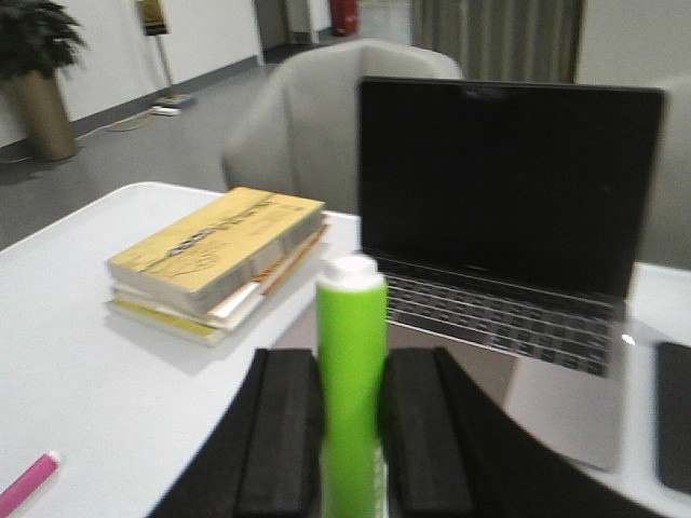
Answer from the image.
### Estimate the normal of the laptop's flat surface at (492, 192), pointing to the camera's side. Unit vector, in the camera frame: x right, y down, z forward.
x=-0.45, y=0.37, z=-0.81

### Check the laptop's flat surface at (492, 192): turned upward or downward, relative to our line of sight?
Down

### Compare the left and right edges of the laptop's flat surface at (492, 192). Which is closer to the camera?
Right

